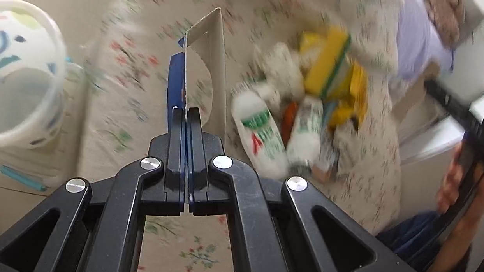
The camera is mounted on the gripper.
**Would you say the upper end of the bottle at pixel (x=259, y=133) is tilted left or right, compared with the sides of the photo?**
left

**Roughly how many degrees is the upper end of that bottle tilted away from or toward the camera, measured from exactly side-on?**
toward the camera by 1 deg

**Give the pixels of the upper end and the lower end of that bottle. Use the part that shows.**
(x=237, y=85) and (x=279, y=180)

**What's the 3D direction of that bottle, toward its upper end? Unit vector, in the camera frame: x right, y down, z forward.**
x=-0.41, y=-0.91, z=0.00

